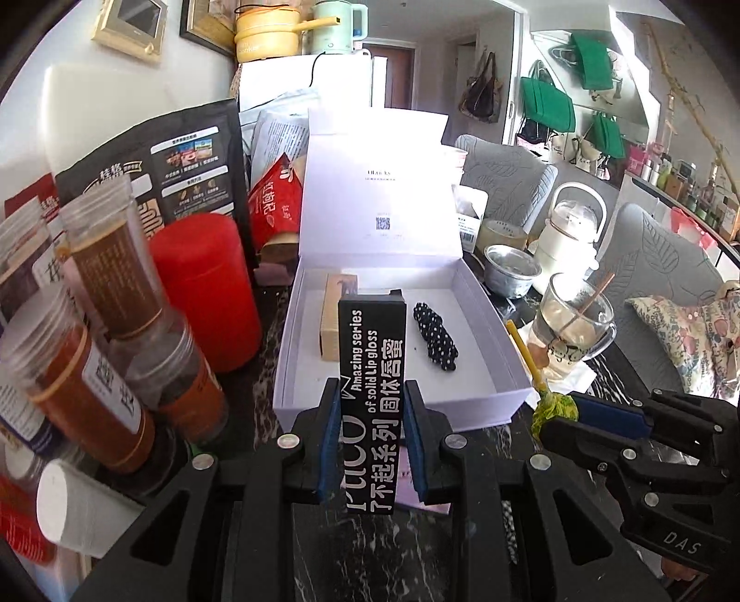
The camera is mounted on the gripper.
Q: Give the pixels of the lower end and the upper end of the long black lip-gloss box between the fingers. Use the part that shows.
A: column 373, row 514 and column 372, row 291
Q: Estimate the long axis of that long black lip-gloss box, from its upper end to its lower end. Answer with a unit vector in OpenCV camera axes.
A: [0.01, 1.00, 0.09]
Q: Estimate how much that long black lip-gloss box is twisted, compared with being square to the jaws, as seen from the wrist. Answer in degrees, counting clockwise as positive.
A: -1
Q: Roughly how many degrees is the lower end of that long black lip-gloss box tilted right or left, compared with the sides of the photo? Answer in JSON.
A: {"direction": "none", "degrees": 0}
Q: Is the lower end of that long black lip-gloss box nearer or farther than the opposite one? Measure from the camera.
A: farther
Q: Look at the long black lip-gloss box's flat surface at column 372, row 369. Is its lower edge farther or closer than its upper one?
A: farther
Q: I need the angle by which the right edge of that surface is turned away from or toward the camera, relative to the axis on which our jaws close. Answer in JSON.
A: {"direction": "toward", "degrees": 2}
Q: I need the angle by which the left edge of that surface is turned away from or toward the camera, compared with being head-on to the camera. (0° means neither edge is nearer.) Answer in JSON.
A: {"direction": "away", "degrees": 1}
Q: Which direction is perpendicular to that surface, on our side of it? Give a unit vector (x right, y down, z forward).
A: [-0.03, 0.12, -0.99]
